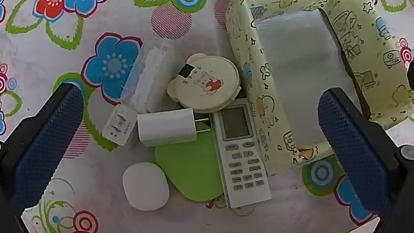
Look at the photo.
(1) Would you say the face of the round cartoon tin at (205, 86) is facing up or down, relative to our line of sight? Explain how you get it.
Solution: Normal (right, down, forward): x=-0.24, y=-0.47, z=-0.85
Result: up
